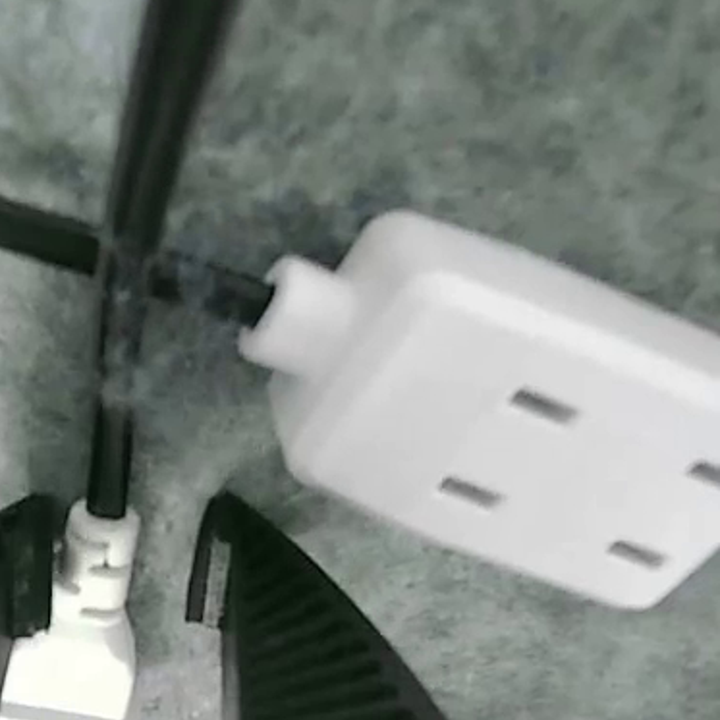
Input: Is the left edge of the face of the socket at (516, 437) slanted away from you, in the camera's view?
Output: Nope.
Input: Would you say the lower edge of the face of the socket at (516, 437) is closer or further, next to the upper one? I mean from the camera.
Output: Further.
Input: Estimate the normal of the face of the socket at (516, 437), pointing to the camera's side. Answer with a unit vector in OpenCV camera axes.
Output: x=0.17, y=0.54, z=-0.83
